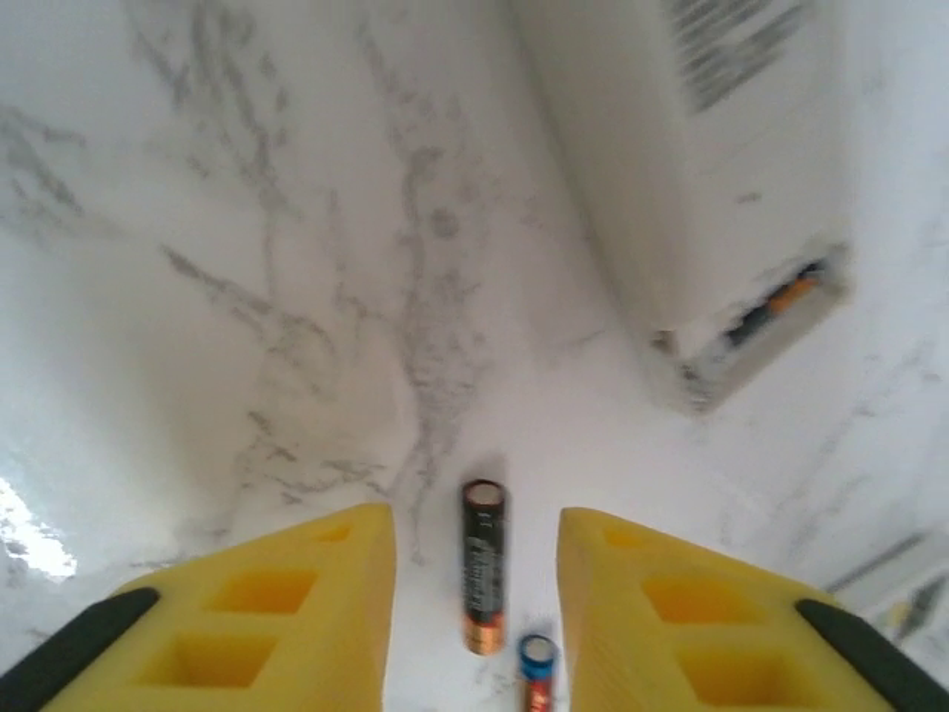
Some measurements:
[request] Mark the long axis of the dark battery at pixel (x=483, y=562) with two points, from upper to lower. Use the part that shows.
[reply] (x=483, y=479) and (x=482, y=653)
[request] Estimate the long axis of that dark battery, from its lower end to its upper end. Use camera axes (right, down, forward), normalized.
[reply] (0.00, -0.91, -0.41)
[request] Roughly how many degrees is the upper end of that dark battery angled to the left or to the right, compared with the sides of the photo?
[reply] 0°
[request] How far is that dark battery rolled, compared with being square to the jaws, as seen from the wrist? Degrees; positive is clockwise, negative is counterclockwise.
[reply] 0
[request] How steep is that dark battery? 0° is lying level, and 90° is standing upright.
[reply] 2°
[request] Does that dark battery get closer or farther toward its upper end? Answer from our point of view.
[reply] closer
